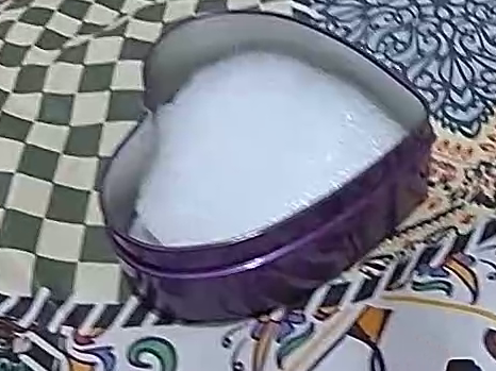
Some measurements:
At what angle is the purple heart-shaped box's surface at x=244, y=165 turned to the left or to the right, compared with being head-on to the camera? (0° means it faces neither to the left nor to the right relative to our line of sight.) 13° left
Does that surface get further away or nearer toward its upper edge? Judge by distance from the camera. Further away
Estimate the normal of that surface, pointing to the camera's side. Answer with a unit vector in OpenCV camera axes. [-0.17, -0.62, -0.77]
